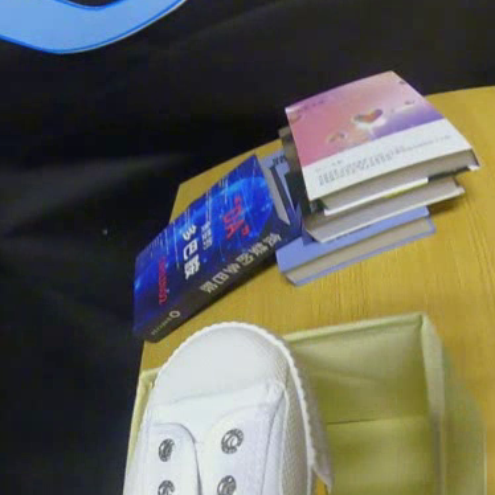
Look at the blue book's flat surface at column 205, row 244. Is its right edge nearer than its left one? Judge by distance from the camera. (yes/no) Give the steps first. Normal (right, down, forward): [-0.73, -0.45, -0.52]
Result: Yes.
